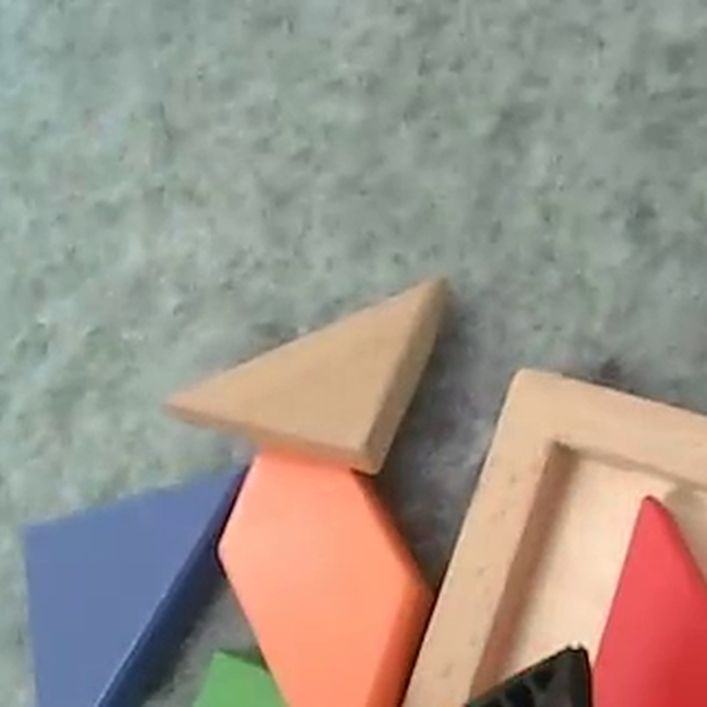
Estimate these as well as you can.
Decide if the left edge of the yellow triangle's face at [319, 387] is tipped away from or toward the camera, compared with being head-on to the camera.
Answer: Away.
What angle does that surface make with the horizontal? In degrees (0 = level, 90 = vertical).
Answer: 17°.
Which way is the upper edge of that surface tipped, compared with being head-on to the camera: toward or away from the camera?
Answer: Away.
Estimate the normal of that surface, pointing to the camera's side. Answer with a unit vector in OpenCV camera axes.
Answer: [-0.36, -0.50, -0.79]
